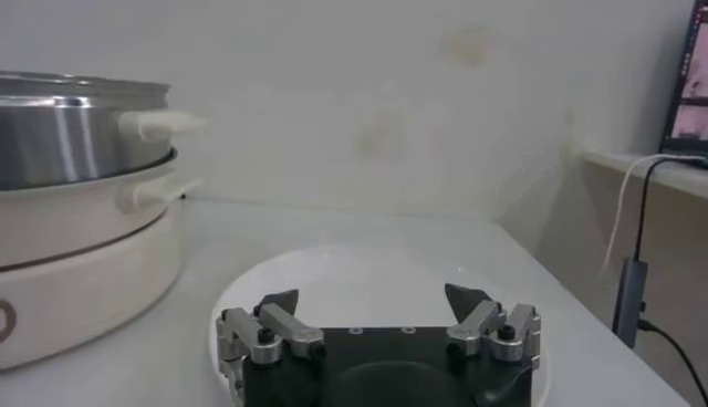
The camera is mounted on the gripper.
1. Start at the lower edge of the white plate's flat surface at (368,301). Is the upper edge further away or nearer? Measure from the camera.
further away
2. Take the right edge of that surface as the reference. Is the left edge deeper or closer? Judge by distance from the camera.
closer
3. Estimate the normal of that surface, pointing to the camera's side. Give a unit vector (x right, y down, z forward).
(0.08, -0.94, -0.33)
